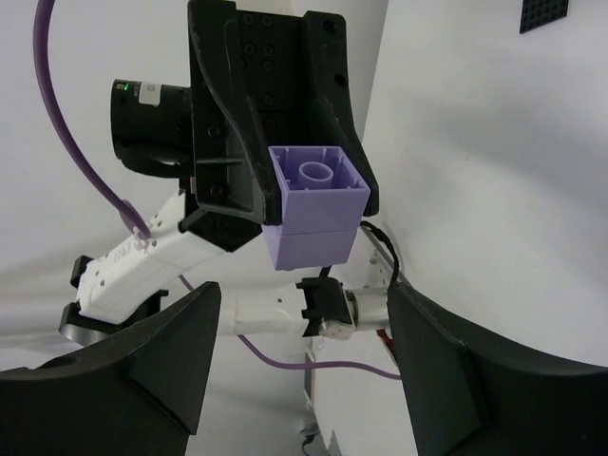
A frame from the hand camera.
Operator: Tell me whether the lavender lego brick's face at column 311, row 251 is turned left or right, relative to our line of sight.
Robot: right
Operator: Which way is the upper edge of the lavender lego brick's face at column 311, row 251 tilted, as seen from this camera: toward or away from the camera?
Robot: toward the camera
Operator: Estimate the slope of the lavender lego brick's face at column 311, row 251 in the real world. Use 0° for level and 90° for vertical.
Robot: 89 deg
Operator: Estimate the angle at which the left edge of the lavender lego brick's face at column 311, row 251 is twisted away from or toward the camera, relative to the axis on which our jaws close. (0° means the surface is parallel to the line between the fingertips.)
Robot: 12 deg toward the camera
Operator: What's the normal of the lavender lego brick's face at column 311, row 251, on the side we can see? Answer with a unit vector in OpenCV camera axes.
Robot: x=0.21, y=0.69, z=-0.69
